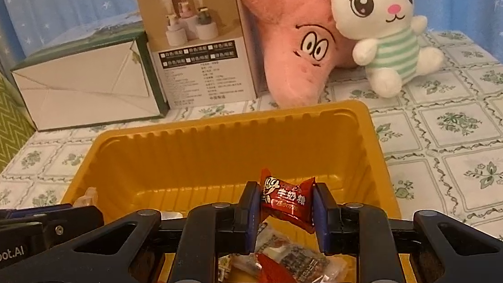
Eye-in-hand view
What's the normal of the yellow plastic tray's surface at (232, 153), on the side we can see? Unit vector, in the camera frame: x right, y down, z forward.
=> x=-0.14, y=0.46, z=-0.88
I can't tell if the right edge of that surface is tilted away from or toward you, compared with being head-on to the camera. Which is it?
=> Toward me.
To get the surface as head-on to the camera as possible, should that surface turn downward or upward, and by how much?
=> Turn it 30° upward.
